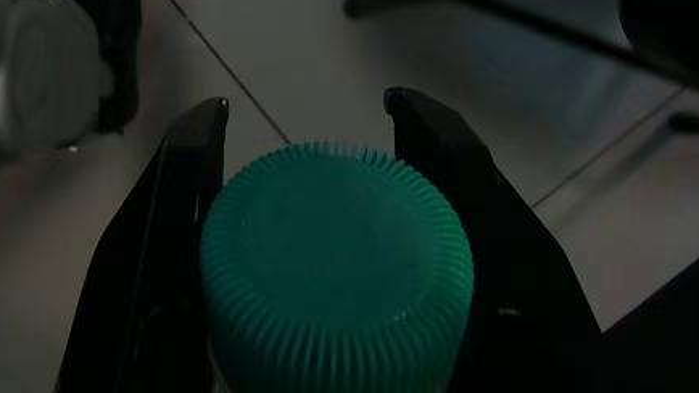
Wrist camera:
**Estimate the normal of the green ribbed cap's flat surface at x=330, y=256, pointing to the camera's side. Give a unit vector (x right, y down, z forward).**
[0.04, -0.59, -0.81]

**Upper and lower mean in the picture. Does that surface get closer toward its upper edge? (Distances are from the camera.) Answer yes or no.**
No

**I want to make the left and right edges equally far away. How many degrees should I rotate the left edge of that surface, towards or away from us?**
Turn it away from us by 2 degrees

